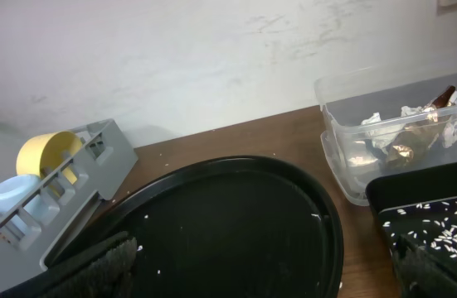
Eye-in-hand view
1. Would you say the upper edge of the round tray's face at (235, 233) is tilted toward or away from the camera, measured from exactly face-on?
away
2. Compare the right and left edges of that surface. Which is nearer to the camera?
right
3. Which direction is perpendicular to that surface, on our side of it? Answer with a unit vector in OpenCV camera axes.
[-0.32, -0.83, -0.45]
